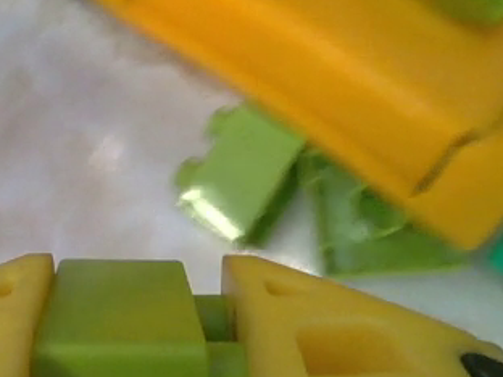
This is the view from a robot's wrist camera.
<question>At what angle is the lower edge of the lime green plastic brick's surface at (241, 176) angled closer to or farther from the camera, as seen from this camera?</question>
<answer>Closer to the camera by 8 degrees.</answer>
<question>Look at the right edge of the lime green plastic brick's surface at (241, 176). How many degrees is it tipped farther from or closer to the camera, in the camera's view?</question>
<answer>Closer to the camera by 10 degrees.</answer>
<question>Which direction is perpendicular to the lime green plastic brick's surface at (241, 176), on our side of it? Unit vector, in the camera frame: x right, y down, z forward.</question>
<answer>[-0.16, -0.11, -0.98]</answer>
